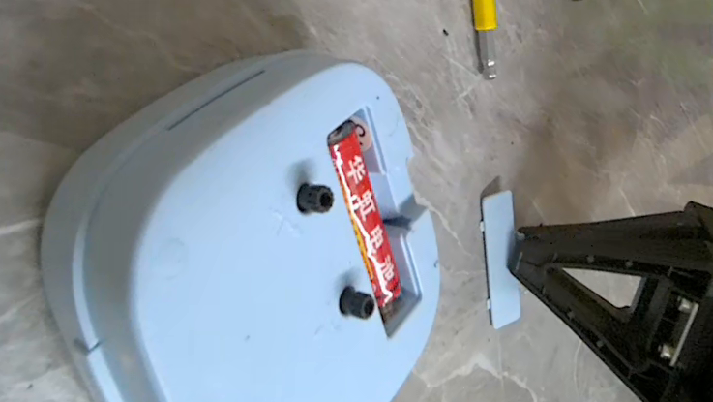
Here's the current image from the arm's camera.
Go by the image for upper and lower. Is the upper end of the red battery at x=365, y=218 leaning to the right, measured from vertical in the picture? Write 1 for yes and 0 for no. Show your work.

Ends: upper x=336, y=124; lower x=396, y=315
Result: 0

